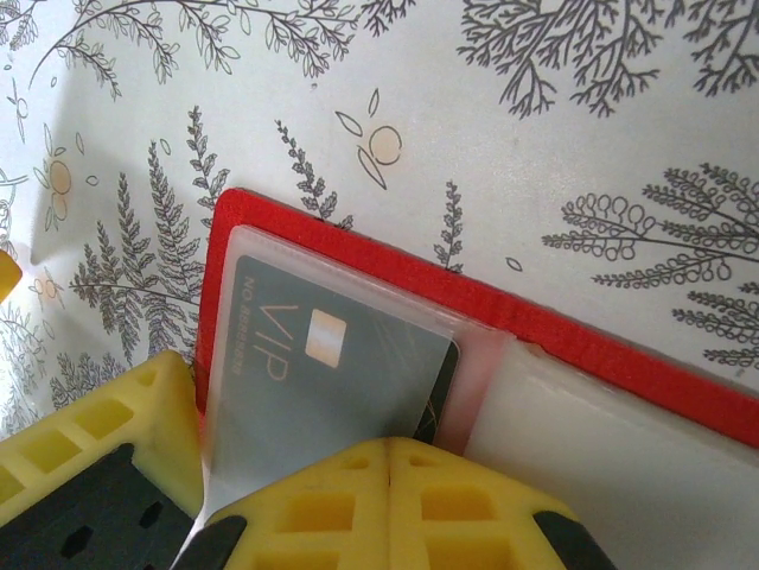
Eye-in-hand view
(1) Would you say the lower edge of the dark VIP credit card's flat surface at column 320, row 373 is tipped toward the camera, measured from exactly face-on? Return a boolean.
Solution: false
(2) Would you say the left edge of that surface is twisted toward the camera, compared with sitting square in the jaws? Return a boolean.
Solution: false
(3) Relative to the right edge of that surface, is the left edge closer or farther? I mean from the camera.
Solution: farther
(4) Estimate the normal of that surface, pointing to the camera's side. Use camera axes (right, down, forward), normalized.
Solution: (-0.49, 0.19, -0.85)
